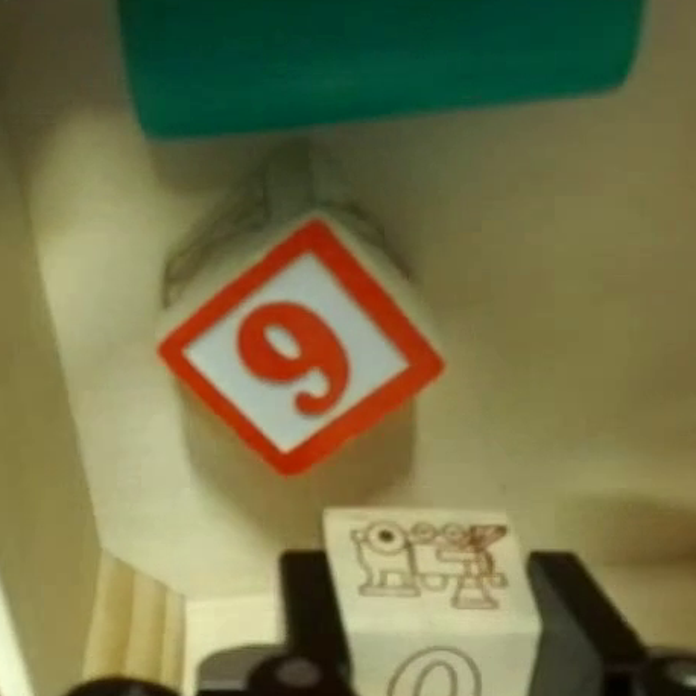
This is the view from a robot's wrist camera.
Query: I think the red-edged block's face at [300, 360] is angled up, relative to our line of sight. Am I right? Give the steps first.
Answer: Normal (right, down, forward): x=0.08, y=0.47, z=-0.88
Result: No.
